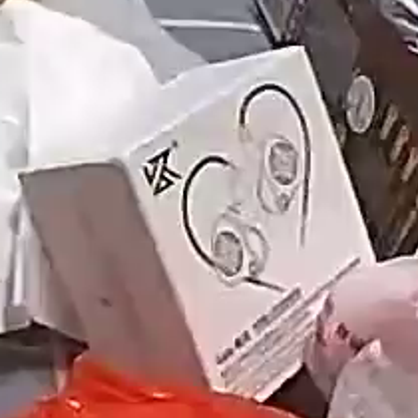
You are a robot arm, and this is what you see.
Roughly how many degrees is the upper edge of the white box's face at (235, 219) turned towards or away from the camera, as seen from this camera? away by 5°
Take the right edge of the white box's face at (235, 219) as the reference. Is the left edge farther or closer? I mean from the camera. closer
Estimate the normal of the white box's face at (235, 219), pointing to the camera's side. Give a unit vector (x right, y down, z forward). [0.70, -0.07, -0.71]
